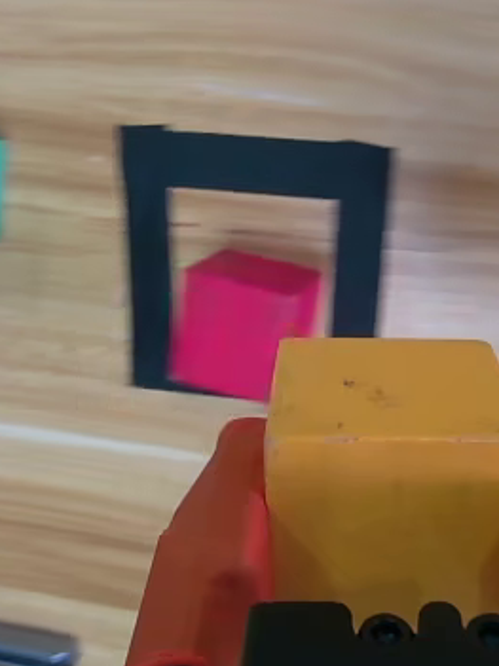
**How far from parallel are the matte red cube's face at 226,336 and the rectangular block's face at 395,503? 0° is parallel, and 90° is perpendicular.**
17°

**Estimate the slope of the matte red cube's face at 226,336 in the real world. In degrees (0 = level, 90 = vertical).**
5°

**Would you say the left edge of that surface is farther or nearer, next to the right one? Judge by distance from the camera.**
Farther

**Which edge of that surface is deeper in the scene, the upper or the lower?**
Lower

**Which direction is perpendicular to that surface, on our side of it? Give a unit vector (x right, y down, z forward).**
[-0.38, 0.31, -0.87]

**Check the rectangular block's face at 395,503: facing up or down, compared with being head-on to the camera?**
Down

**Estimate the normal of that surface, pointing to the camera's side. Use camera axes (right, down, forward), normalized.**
[-0.09, 0.37, -0.93]

